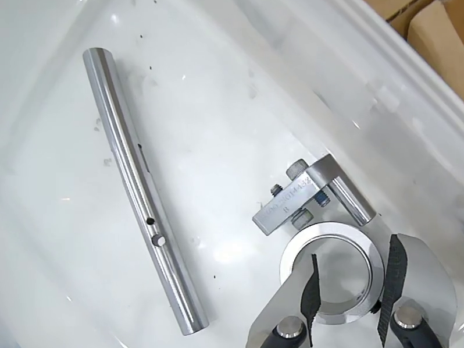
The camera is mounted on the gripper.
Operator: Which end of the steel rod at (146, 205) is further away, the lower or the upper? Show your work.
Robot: Ends: lower (195, 332); upper (93, 48)
Axis, upper to lower (right, down, forward): (0.28, 0.92, -0.28)
Result: the upper end
